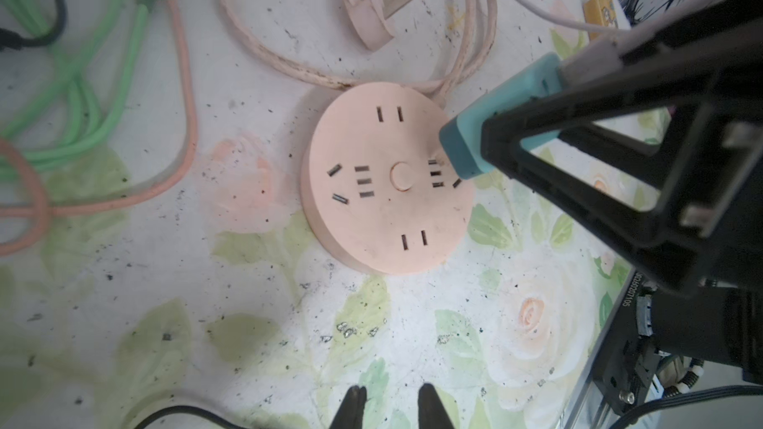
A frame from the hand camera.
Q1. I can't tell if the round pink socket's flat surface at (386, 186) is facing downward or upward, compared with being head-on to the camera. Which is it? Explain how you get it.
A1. Normal (right, down, forward): (0.38, -0.17, -0.91)
Result: up

